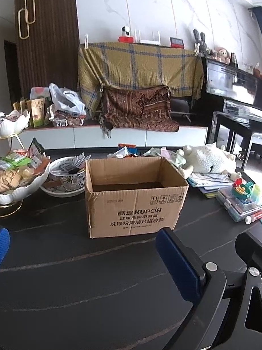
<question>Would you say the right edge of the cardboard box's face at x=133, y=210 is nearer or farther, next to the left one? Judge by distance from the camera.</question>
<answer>farther</answer>
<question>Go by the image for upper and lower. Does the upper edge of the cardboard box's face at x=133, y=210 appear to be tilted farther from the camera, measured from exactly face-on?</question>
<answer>nope</answer>
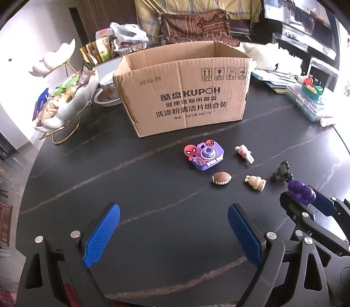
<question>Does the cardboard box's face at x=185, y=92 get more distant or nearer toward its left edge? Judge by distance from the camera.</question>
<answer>nearer</answer>
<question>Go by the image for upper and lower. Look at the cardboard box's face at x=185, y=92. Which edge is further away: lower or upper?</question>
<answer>lower</answer>
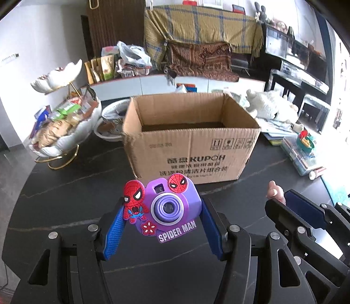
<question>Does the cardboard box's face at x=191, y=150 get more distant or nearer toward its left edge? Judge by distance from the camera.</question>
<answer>nearer</answer>
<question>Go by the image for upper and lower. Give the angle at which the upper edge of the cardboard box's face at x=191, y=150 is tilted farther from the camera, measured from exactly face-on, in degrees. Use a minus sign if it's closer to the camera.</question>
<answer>-46</answer>
